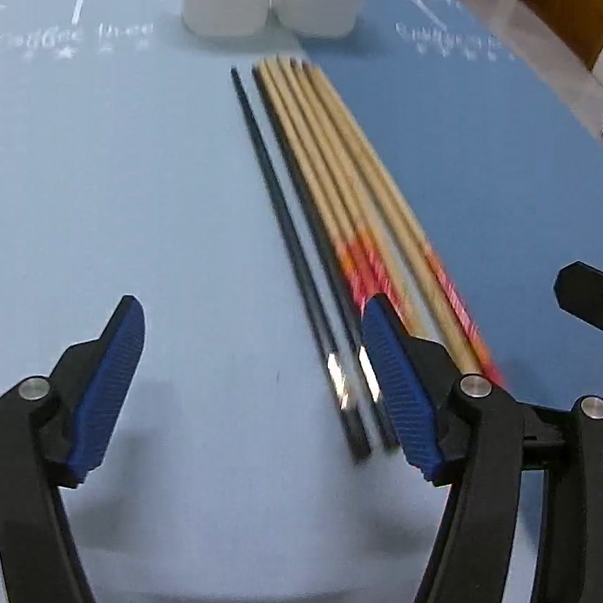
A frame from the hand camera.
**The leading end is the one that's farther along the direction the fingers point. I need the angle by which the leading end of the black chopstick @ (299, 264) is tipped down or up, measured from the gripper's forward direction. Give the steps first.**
Ends: upper (231, 68); lower (363, 459)
Axis, lower to upper (right, down, forward): x=-0.28, y=-0.87, z=0.40
Fingers: x=-0.11, y=-0.50, z=0.86
Result: 34° up

